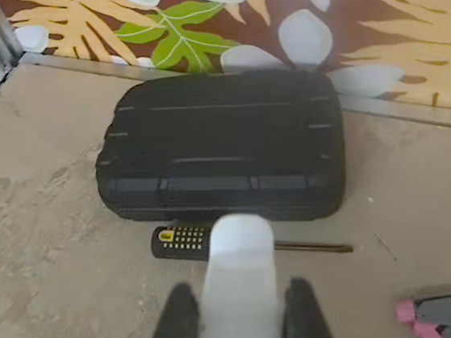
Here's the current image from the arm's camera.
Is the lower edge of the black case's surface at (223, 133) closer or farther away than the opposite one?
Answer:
Closer
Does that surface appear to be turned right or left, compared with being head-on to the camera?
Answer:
Left
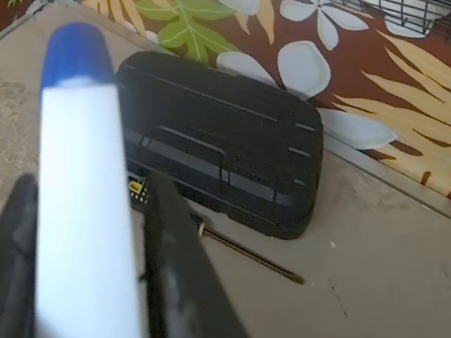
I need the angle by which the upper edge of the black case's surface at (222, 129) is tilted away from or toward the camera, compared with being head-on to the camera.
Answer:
40° away from the camera
